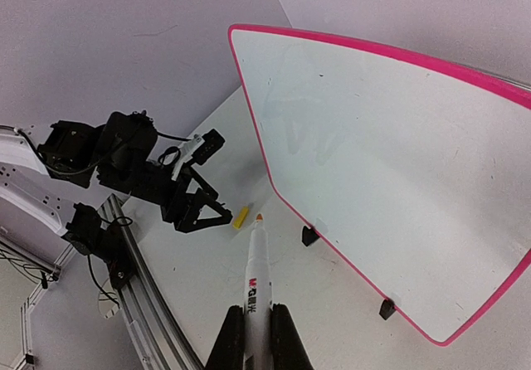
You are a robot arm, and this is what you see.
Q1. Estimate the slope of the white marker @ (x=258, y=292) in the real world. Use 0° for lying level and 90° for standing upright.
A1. 21 degrees

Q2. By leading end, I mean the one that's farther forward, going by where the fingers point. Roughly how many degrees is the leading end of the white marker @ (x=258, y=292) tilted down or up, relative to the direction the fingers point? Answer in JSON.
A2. {"direction": "down", "degrees": 1}

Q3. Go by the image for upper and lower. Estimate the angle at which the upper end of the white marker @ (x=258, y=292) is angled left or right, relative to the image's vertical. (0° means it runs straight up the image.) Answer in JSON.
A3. {"direction": "right", "degrees": 2}

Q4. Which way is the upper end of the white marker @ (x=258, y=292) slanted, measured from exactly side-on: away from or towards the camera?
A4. Away

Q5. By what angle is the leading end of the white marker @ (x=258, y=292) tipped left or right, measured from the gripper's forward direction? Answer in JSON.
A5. {"direction": "right", "degrees": 1}

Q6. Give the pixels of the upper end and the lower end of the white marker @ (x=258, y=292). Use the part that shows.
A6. (x=260, y=214) and (x=256, y=369)

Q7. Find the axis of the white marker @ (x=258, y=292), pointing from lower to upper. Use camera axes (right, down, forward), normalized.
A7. (0.00, -0.48, 0.88)

